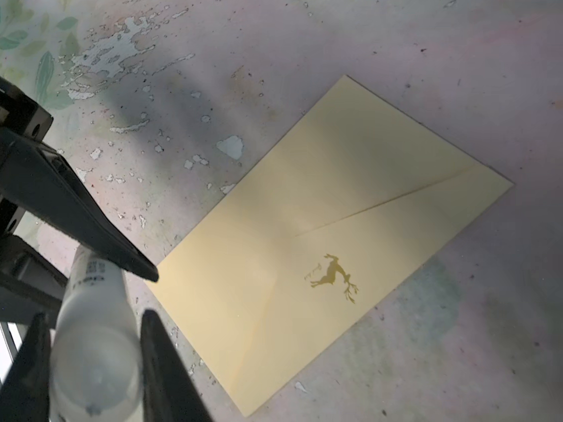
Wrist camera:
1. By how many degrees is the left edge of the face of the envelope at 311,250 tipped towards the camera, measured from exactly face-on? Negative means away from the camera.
6
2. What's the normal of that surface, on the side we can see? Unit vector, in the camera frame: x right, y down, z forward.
(0.05, -0.05, -1.00)
